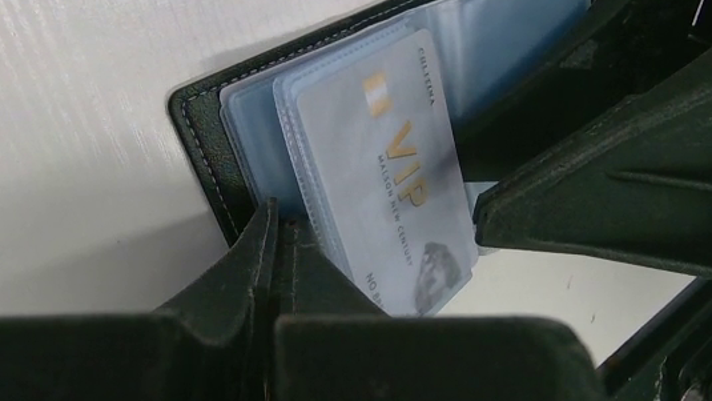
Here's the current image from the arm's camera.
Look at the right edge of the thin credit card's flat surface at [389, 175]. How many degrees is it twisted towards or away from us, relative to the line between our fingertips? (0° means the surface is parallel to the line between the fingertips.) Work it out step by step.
Normal (right, down, forward): (0.62, 0.20, -0.76)
Line between the fingertips: (1.00, -0.01, 0.08)
Result: 34 deg away from us
